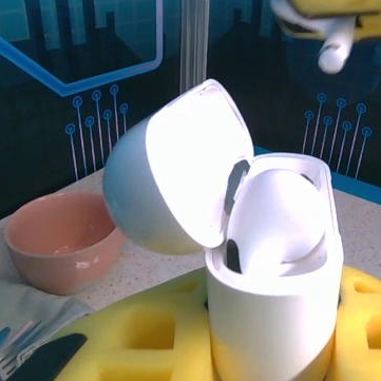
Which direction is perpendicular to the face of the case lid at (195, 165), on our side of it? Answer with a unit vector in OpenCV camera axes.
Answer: x=0.61, y=-0.31, z=-0.73
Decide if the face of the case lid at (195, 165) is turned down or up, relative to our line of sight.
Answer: Up.
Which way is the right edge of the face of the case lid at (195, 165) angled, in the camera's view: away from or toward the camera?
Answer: Away from the camera.
